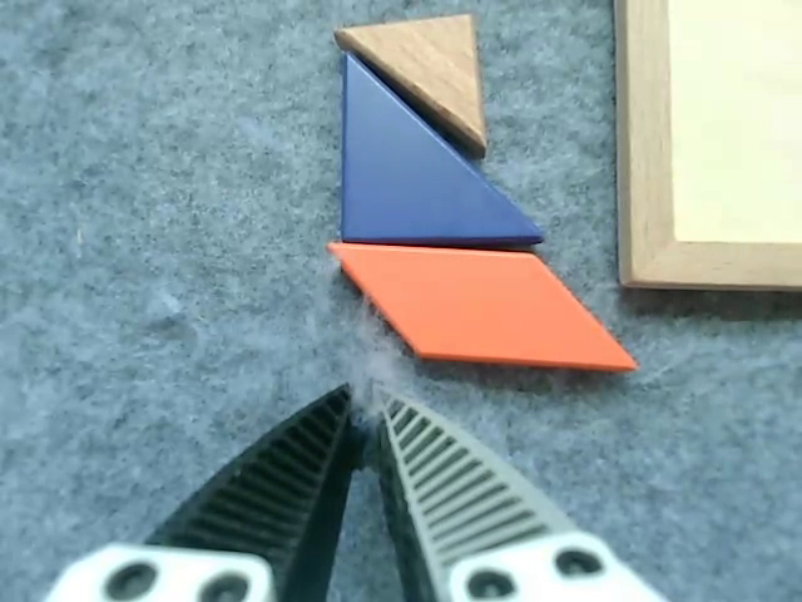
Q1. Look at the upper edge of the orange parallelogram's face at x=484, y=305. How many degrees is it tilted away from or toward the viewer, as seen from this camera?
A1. away from the viewer by 8 degrees

